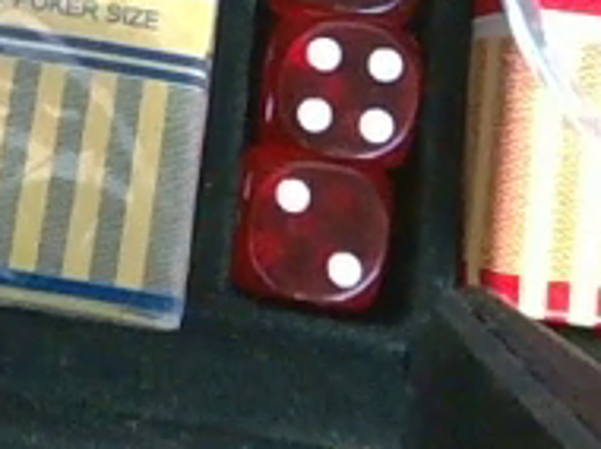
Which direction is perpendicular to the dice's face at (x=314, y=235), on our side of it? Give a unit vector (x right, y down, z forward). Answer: (0.12, 0.09, -0.99)
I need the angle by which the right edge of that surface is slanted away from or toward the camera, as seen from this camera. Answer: 7 degrees away from the camera
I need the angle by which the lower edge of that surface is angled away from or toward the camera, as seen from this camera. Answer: 6 degrees away from the camera
